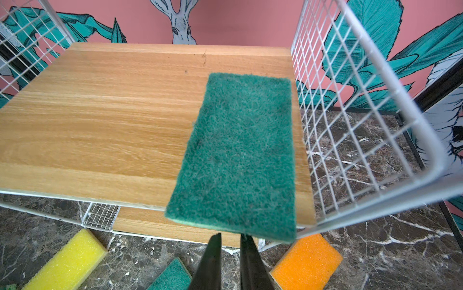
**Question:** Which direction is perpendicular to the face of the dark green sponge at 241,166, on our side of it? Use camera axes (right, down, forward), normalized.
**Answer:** [-0.06, -0.54, -0.84]

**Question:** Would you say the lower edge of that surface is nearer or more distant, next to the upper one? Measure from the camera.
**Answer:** nearer

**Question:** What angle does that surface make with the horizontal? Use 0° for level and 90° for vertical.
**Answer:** 2°

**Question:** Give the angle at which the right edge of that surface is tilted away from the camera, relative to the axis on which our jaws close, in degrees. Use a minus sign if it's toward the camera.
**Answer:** -4

